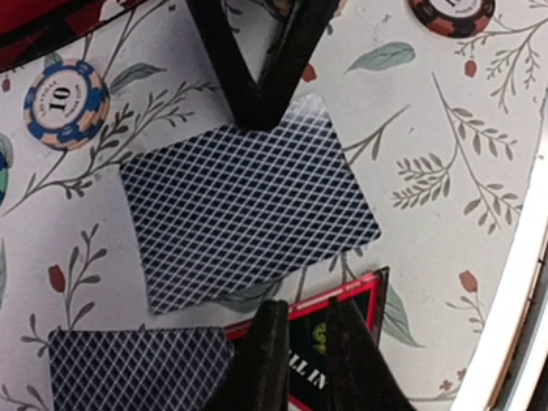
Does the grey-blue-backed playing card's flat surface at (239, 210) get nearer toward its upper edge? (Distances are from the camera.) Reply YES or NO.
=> NO
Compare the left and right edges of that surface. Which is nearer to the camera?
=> Right.
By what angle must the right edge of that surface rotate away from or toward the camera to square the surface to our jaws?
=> Turn it away from the camera by 2°.
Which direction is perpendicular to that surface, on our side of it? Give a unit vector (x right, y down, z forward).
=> [-0.11, -0.21, -0.97]
